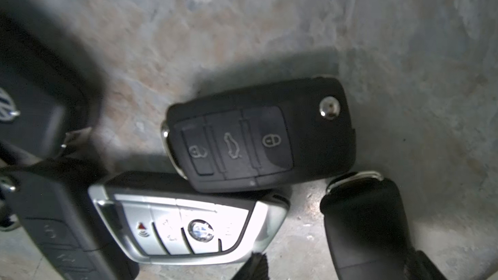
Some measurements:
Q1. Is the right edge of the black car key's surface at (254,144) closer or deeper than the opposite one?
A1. closer

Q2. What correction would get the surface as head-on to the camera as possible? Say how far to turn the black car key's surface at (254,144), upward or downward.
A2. turn it up by 15 deg

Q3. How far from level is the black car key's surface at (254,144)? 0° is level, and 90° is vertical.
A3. 5 deg

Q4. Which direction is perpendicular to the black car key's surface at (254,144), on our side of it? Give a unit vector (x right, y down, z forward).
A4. (-0.41, 0.22, -0.89)

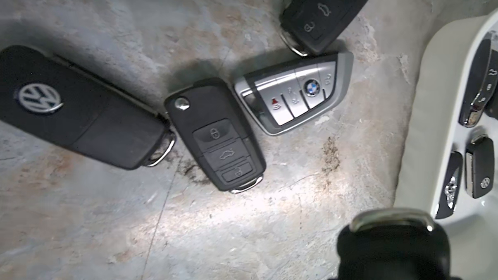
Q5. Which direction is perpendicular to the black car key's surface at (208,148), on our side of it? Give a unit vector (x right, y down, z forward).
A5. (0.08, 0.34, -0.94)

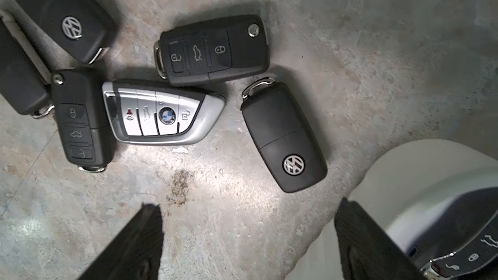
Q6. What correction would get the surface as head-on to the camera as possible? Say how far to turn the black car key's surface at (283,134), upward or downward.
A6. turn it up by 14 deg

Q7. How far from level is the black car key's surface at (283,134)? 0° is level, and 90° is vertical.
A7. 1 deg

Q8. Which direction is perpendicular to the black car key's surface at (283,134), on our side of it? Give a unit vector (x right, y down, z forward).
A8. (-0.09, 0.26, -0.96)

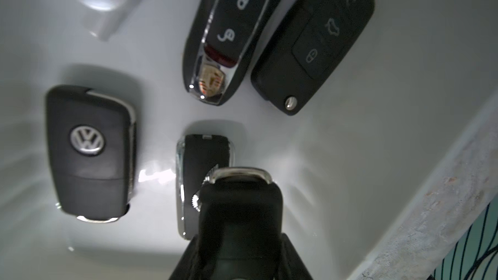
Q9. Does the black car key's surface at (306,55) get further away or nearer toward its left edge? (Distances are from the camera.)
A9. nearer

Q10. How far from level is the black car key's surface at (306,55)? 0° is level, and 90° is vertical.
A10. 6 deg

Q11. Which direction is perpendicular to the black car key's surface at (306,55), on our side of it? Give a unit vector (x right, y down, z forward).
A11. (0.22, 0.27, -0.94)

